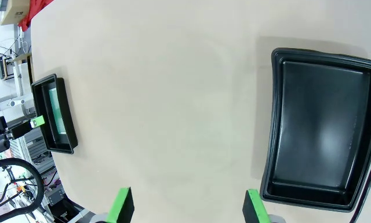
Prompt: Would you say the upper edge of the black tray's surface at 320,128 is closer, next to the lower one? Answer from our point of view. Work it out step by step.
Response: Normal (right, down, forward): [-0.44, 0.25, -0.86]
Result: Yes.

